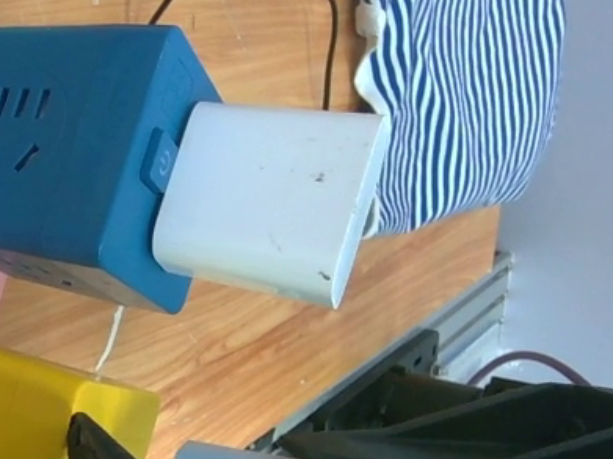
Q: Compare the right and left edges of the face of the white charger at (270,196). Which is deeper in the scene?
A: left
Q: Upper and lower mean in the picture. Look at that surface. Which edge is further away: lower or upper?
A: upper
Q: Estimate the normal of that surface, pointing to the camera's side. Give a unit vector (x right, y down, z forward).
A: x=-0.10, y=-0.26, z=-0.96
